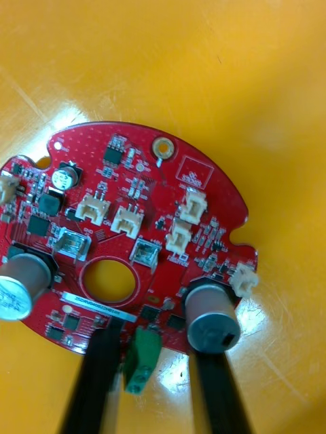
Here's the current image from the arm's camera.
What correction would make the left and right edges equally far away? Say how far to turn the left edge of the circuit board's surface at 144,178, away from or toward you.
Turn it toward me by 5 degrees.
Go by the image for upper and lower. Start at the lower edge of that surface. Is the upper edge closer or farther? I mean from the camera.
Closer.
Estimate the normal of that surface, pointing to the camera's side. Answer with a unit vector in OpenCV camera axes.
(-0.02, 0.30, -0.95)
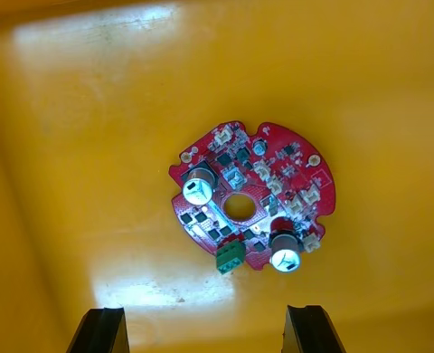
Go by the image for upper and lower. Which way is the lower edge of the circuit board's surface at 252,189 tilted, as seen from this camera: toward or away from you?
Away from me.
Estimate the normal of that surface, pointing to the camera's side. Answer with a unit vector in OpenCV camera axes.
(-0.11, 0.40, -0.91)
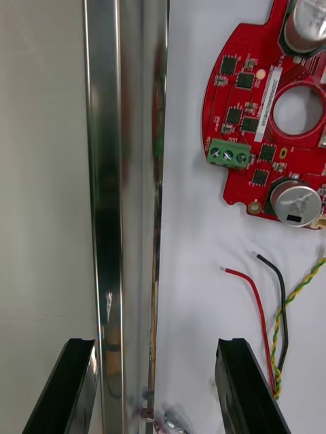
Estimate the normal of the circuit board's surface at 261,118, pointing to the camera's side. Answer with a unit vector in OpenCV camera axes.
(-0.20, 0.28, -0.94)
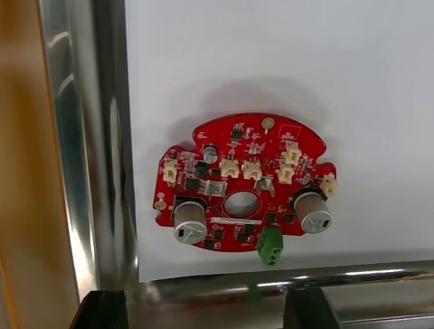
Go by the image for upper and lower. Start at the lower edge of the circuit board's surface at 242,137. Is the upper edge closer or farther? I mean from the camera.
Closer.
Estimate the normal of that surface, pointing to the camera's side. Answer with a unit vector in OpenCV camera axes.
(0.11, 0.59, -0.80)
